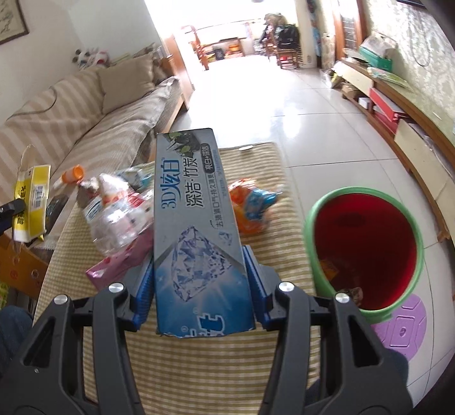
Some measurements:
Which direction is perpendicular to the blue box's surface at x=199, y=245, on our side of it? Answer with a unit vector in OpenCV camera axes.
[0.09, -0.50, -0.86]

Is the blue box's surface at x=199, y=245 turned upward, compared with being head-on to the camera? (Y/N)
Y

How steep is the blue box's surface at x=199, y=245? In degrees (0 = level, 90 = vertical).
17°

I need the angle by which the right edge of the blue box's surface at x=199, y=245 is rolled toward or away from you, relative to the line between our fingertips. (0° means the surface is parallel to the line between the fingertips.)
toward by 1°

